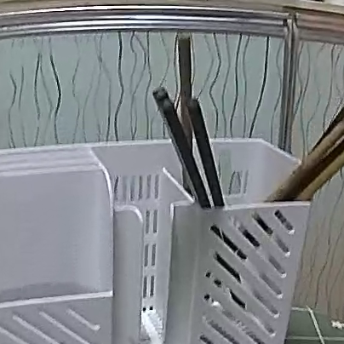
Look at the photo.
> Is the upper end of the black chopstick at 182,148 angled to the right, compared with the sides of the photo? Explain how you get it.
Ends: upper 158,87; lower 206,209
Result: no
